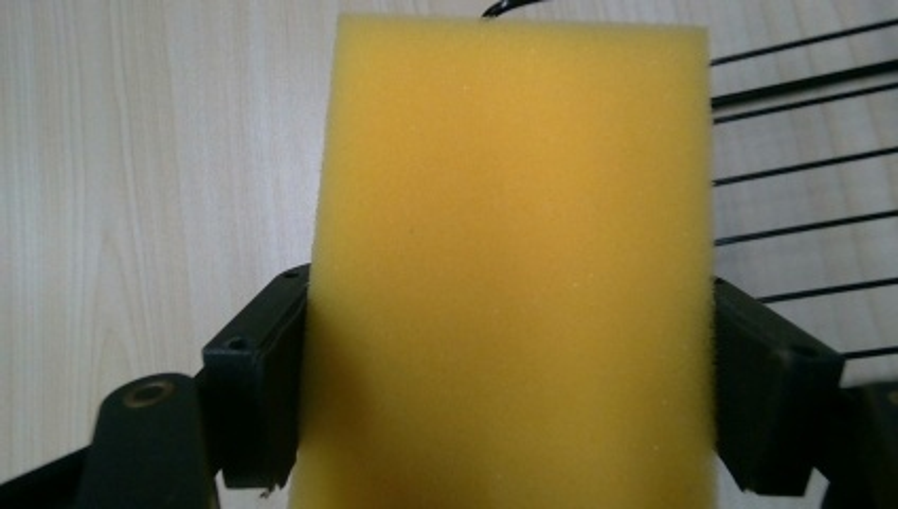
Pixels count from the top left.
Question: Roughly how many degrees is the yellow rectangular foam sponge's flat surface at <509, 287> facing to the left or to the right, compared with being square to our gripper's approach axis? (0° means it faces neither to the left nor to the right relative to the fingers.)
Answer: to the left by 2°

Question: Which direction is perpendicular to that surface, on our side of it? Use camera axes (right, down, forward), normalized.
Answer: (-0.02, -0.10, -0.99)

